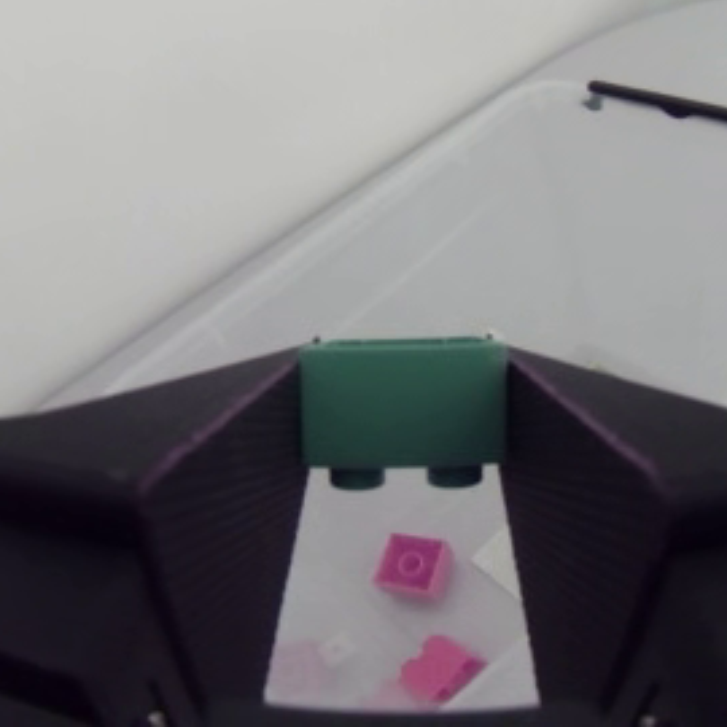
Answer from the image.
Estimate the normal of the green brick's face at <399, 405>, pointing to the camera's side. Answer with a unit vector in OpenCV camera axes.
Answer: x=-0.07, y=0.16, z=-0.98
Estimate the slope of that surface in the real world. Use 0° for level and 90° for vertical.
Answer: 52 degrees
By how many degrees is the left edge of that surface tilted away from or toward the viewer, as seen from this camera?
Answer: 1 degree away from the viewer
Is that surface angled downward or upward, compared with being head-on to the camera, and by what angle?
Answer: 13 degrees downward
